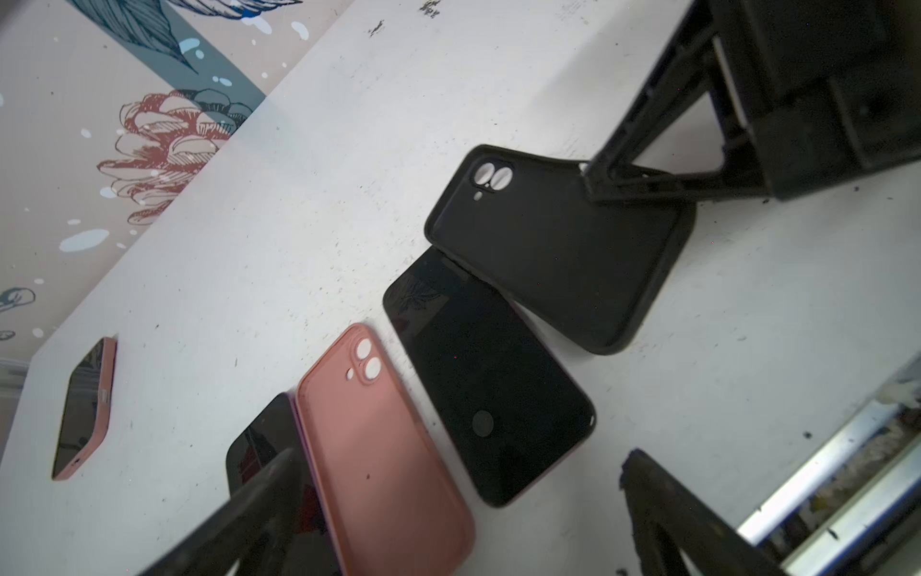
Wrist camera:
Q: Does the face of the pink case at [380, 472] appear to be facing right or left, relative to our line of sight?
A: Left.
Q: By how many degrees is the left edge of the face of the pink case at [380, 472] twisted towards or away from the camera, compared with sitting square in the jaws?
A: 26 degrees away.
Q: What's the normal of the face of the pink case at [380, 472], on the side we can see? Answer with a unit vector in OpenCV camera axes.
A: [-0.43, -0.39, -0.81]
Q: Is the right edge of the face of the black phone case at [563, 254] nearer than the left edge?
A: Yes.
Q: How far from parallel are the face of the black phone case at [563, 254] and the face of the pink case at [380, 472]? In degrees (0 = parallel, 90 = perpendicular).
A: 18 degrees.
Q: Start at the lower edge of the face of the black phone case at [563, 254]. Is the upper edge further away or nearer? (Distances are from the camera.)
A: Further away.
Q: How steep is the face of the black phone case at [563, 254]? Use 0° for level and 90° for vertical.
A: 18 degrees.
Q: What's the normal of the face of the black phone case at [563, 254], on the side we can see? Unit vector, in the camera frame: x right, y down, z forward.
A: [-0.68, -0.22, -0.70]
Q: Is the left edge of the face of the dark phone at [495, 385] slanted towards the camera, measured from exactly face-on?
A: No.
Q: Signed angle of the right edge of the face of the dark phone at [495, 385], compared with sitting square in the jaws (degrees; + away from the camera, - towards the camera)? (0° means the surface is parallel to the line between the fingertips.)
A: -27
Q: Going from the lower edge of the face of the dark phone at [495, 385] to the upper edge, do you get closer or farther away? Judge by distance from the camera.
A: Farther away.
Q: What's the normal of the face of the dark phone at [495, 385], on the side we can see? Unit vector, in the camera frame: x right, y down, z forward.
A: [-0.43, -0.38, -0.82]
